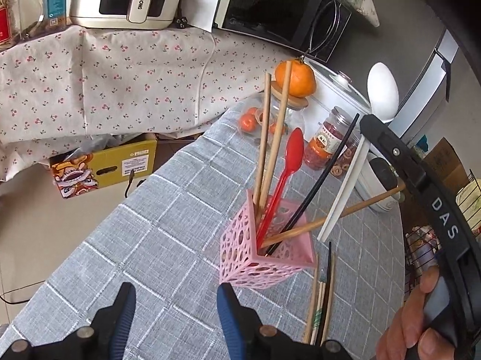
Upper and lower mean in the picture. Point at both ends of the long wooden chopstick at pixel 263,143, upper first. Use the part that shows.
268,71 and 252,215

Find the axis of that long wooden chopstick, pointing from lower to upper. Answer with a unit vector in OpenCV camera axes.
x=0.12, y=-0.94, z=-0.30

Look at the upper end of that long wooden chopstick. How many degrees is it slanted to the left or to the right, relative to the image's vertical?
6 deg right

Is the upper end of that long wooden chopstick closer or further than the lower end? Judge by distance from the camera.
closer

